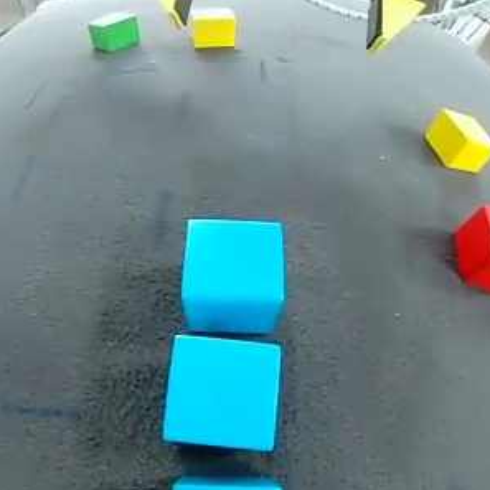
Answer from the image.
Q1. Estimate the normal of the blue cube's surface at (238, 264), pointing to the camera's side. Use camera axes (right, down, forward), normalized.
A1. x=0.07, y=-0.56, z=-0.82

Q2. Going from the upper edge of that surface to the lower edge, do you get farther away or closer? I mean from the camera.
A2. closer

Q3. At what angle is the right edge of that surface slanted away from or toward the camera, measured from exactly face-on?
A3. 4° away

